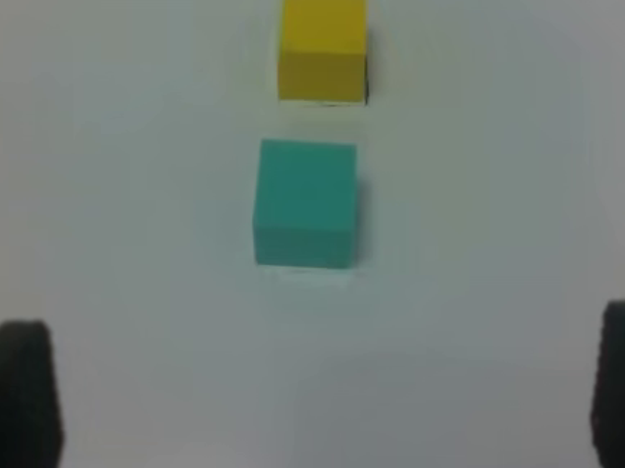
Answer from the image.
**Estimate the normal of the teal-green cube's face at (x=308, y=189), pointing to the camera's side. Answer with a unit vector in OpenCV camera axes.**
[0.05, -0.42, -0.90]

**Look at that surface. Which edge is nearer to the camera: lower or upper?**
lower

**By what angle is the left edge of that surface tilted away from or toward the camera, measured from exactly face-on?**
toward by 3 deg

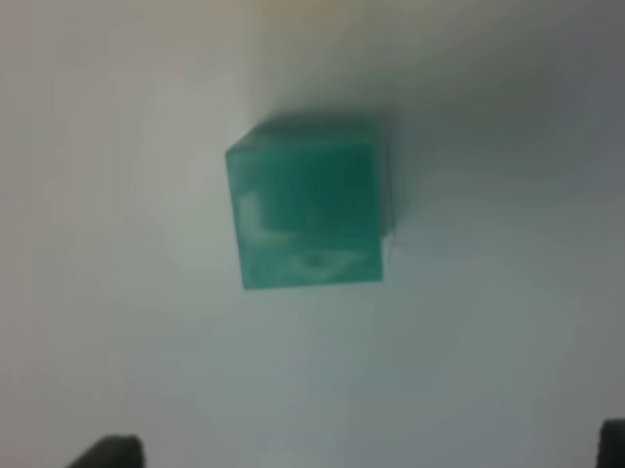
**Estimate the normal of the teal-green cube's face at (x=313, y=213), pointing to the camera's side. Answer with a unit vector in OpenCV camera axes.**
[-0.04, 0.25, -0.97]

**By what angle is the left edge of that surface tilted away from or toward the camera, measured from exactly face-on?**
away by 2 deg

